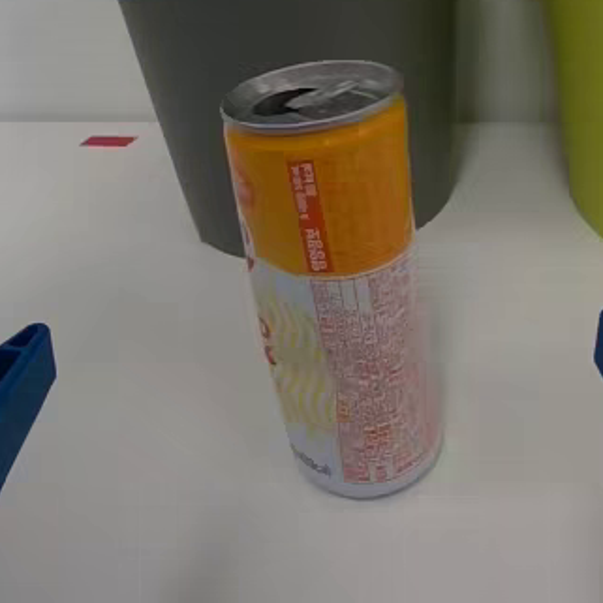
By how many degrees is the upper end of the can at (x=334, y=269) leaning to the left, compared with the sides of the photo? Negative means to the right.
9
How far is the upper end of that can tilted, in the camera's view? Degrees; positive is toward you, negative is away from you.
37
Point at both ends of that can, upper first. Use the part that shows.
(x=300, y=64) and (x=372, y=496)
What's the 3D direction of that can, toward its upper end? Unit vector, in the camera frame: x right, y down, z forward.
(-0.16, -0.80, -0.58)
